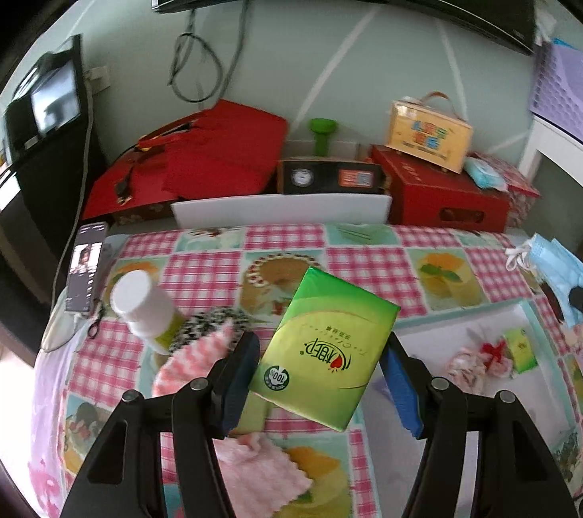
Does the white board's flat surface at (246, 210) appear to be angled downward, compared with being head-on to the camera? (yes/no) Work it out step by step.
Normal (right, down, forward): (-0.05, 0.57, -0.82)
Result: Yes

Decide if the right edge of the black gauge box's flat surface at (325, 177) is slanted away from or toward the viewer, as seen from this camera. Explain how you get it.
Normal (right, down, forward): (0.11, 0.42, -0.90)
Result: Away from the viewer

